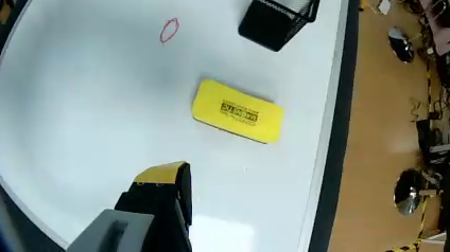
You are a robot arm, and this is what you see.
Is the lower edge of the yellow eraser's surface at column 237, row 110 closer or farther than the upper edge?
Closer.
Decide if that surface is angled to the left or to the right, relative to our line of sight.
Right.
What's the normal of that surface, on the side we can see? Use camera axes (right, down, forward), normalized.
(0.15, -0.11, -0.98)
